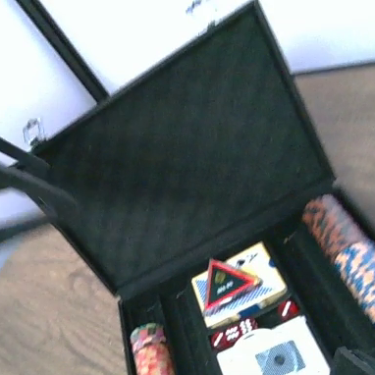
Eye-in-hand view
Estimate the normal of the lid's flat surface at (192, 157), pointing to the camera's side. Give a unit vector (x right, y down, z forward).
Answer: x=0.08, y=0.35, z=-0.93
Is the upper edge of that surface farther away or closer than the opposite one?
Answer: Closer
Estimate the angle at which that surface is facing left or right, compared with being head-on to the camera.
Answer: Right by 5 degrees
